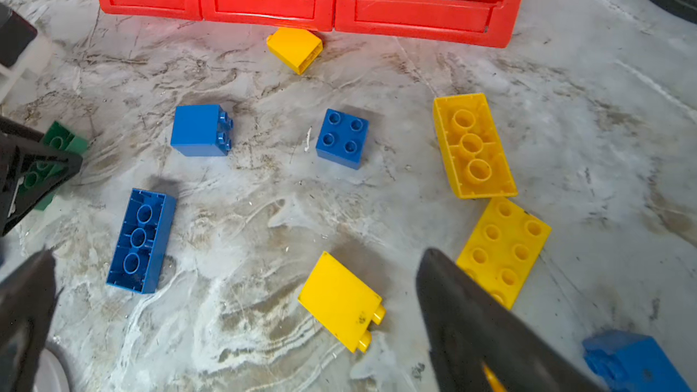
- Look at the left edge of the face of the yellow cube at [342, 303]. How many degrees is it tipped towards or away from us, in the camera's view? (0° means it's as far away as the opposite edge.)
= 2 degrees away
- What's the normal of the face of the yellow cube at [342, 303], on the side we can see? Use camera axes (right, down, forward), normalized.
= [-0.02, -0.17, -0.99]
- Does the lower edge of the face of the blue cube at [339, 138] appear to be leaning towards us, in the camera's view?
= Yes
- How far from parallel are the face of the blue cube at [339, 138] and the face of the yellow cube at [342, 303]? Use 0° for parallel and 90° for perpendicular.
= 3 degrees
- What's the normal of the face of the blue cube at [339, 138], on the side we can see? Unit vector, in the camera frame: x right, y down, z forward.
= [0.02, -0.21, -0.98]
